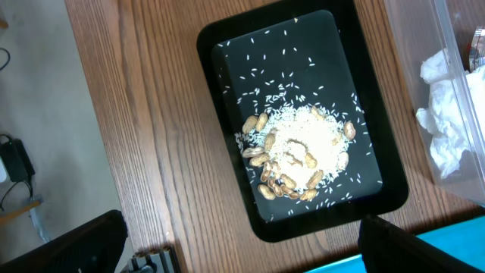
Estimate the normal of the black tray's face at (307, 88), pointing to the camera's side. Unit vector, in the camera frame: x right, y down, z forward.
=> (-0.07, 0.03, -1.00)
